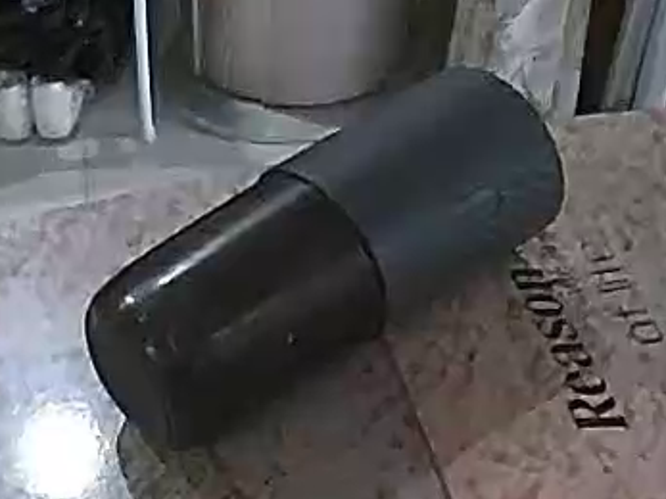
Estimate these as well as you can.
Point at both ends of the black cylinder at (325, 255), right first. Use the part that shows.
(543, 120) and (115, 401)
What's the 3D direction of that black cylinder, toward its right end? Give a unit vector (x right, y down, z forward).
(0.76, -0.49, 0.43)
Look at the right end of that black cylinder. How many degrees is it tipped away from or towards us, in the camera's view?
26 degrees away from us
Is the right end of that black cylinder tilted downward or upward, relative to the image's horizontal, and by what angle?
33 degrees upward
